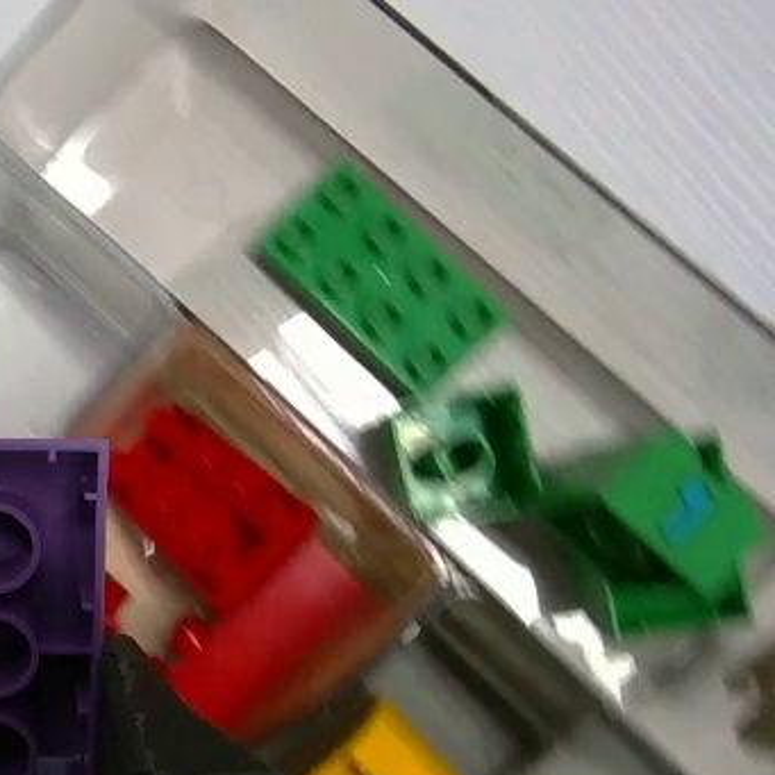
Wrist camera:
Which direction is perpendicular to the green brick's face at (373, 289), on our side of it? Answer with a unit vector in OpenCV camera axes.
(0.19, -0.12, -0.98)

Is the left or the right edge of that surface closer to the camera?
Left.

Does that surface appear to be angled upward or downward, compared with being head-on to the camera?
Up.

